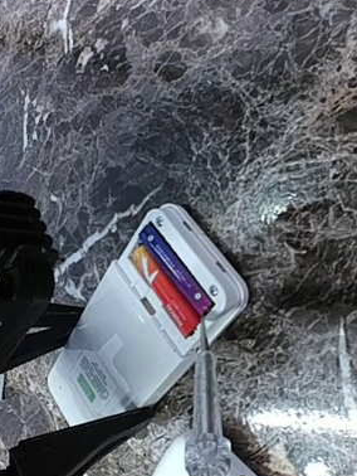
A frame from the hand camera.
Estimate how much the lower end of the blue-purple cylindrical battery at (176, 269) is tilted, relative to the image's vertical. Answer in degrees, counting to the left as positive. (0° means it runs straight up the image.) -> -38
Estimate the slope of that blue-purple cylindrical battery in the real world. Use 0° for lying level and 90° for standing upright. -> 3 degrees.
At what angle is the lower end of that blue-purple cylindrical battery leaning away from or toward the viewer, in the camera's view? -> Toward by 22 degrees.
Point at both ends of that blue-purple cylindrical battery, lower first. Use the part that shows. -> (208, 311) and (143, 227)
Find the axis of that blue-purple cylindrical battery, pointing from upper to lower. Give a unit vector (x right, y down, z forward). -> [0.57, 0.70, -0.42]
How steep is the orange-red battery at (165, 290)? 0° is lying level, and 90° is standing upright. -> 2 degrees.
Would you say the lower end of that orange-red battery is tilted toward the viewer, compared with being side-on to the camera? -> Yes.
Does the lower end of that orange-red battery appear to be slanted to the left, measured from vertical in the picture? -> No.
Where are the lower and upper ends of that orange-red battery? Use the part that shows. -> (196, 331) and (134, 249)
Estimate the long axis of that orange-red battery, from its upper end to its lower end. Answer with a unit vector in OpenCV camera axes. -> [0.57, 0.70, -0.44]
